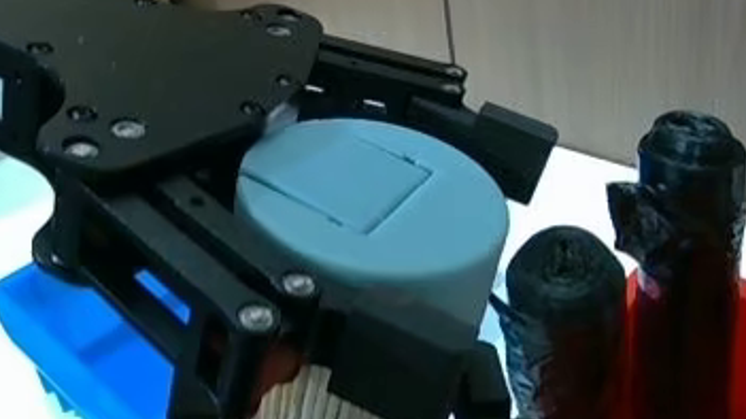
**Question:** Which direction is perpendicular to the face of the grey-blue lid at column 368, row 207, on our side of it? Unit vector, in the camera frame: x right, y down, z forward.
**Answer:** [0.19, -0.78, -0.60]

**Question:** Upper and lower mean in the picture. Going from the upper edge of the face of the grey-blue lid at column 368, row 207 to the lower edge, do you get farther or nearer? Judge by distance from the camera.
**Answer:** nearer

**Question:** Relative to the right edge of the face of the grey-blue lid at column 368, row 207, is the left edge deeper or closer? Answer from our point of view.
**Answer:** closer

